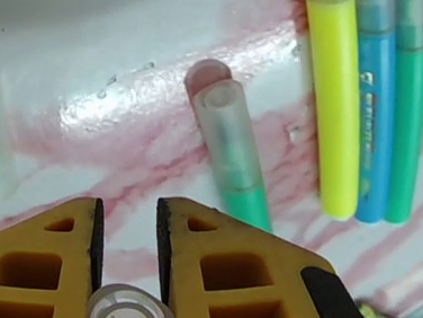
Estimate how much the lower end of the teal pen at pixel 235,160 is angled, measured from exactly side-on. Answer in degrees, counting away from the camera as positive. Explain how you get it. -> Ends: lower 254,236; upper 214,82
Axis, upper to lower (right, down, forward): x=0.23, y=0.76, z=0.61
Result: 40
